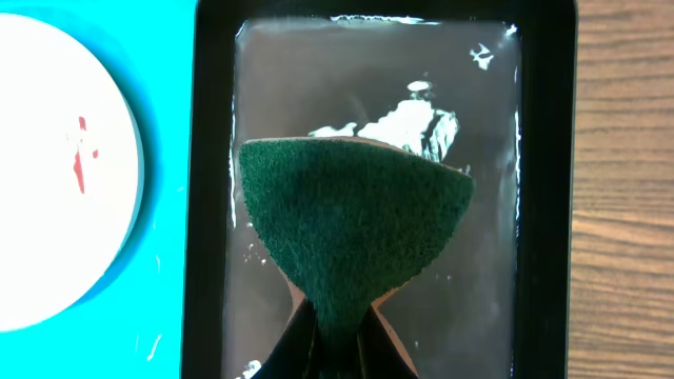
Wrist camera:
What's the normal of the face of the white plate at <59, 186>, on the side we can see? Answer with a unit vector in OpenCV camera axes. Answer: [-0.11, 0.01, -0.99]
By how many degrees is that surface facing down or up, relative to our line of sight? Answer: 1° down
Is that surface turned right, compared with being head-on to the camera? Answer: no
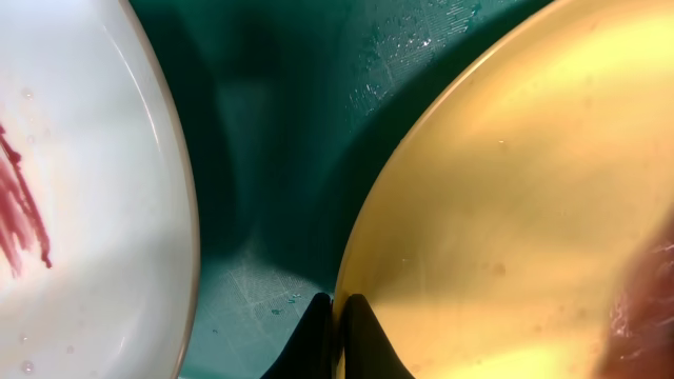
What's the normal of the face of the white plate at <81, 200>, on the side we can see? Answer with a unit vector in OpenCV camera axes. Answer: [0.09, 0.24, -0.97]
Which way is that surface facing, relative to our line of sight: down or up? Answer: down
